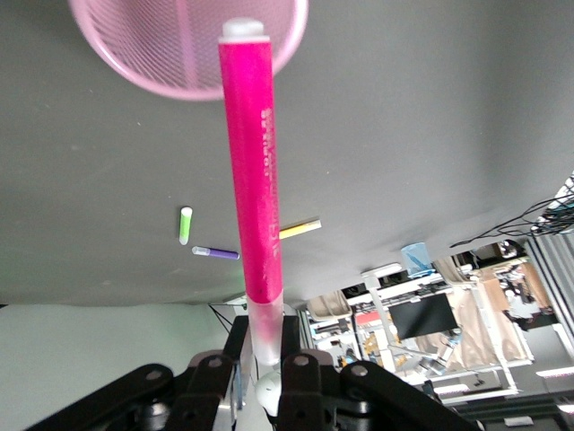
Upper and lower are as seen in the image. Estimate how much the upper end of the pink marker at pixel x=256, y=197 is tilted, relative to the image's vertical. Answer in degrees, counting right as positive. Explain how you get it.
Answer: Ends: upper x=240, y=18; lower x=270, y=364
Result: -5
